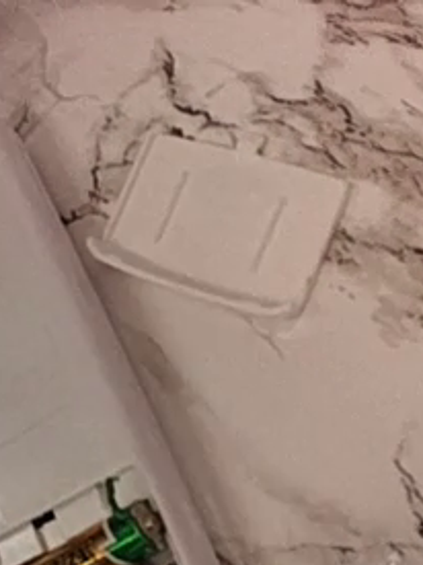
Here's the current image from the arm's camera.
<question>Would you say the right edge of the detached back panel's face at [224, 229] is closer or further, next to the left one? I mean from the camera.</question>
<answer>closer</answer>
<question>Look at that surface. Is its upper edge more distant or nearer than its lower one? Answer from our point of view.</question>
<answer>more distant</answer>
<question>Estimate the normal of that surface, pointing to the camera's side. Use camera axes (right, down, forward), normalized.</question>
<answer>x=-0.30, y=-0.33, z=-0.90</answer>
